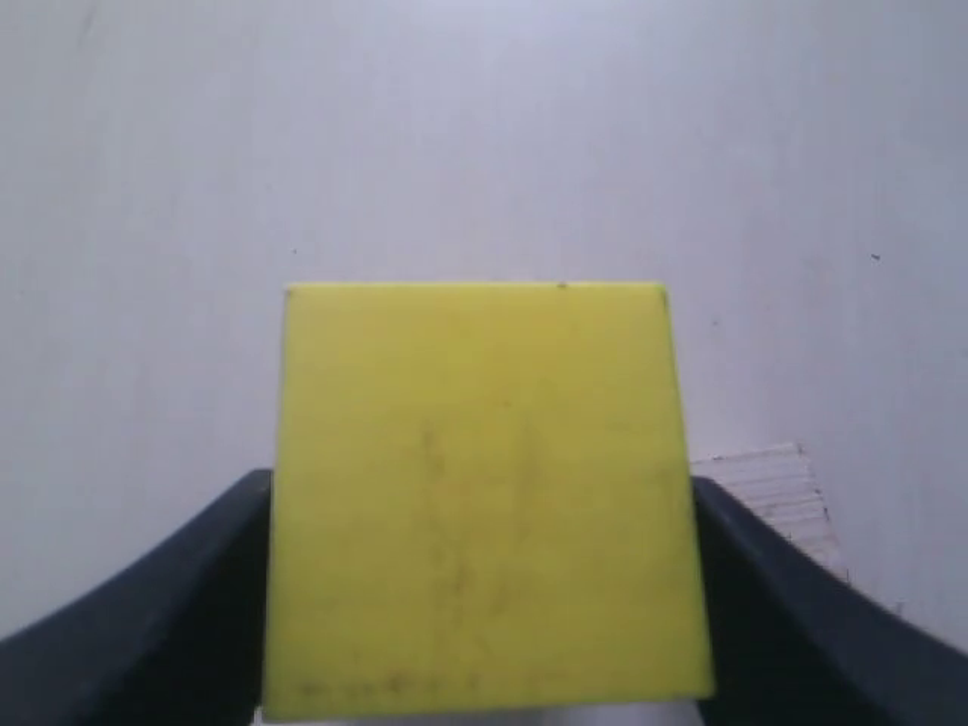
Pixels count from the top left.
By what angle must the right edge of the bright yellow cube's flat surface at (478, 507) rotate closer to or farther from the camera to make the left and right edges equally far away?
turn it closer to the camera by 6°
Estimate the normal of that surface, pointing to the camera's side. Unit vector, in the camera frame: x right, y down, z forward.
[0.11, -0.24, -0.96]
